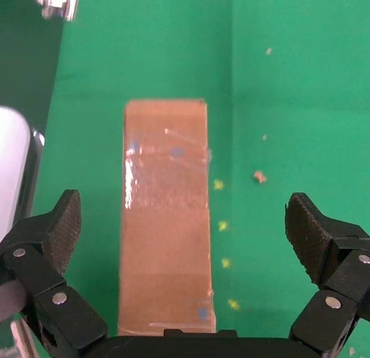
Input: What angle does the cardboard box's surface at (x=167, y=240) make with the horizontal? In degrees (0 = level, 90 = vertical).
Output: 3 degrees.
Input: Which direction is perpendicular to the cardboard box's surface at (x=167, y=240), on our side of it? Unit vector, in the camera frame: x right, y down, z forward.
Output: (0.03, -0.29, -0.96)
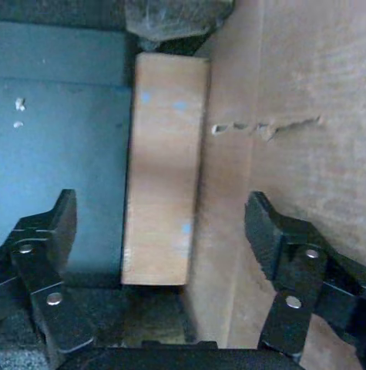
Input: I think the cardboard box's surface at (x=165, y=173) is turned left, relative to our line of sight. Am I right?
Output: No.
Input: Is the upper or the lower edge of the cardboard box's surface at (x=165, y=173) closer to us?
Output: The upper edge.
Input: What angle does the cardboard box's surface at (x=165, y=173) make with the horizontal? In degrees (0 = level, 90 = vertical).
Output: 2 degrees.
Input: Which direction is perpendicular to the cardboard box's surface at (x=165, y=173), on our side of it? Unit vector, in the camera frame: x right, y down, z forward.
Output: (0.21, 0.19, -0.96)
